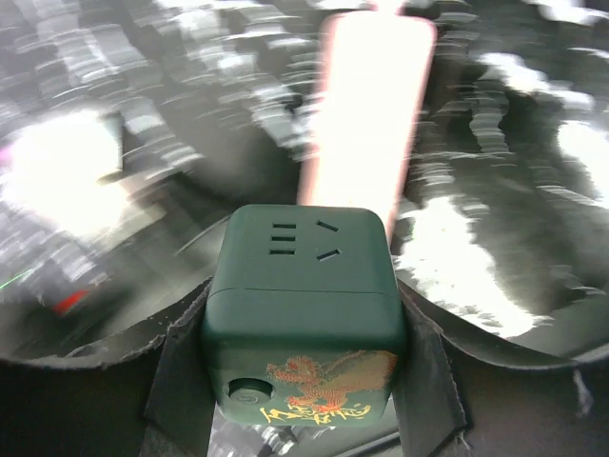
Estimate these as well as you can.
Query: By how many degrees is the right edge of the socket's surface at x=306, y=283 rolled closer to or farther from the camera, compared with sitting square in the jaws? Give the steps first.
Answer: Normal (right, down, forward): x=0.02, y=-0.75, z=-0.66
Line between the fingertips: x=1.00, y=-0.01, z=-0.01
Result: farther by 2 degrees
